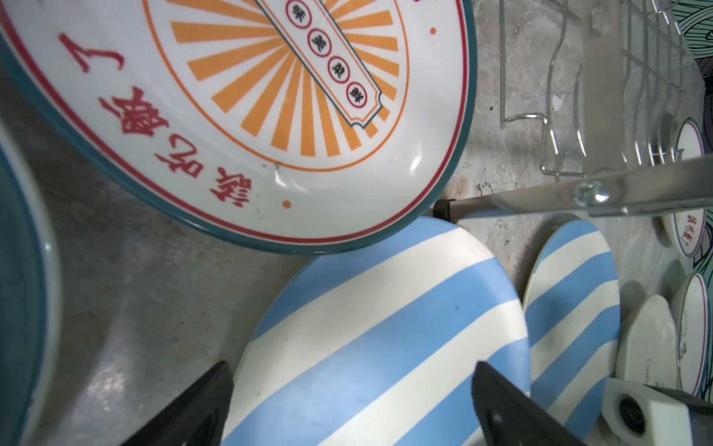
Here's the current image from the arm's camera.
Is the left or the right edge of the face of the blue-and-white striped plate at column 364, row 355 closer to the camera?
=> Left.
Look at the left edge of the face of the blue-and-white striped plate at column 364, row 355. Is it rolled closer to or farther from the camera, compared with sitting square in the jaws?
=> Closer.
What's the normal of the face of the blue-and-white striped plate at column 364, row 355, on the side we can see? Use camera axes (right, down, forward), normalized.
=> x=0.45, y=0.02, z=-0.89
